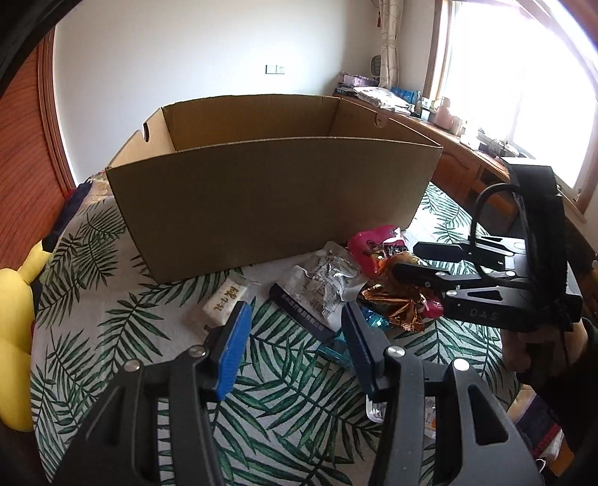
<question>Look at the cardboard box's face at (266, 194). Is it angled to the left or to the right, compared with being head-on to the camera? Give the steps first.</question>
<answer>Normal (right, down, forward): [0.36, 0.70, -0.61]
Result: To the right</answer>
